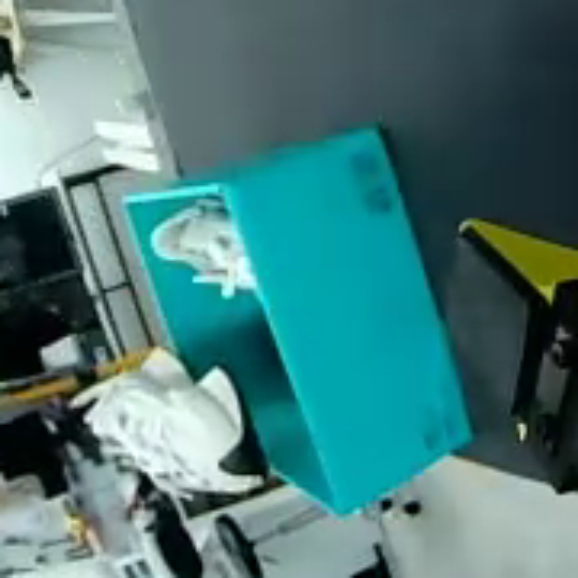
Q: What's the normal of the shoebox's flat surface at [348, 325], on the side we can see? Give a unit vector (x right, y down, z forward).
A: (0.45, 0.08, -0.89)
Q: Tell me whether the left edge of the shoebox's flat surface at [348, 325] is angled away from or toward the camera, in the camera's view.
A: toward
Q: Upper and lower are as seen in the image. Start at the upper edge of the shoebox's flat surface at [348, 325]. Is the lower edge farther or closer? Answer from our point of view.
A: farther
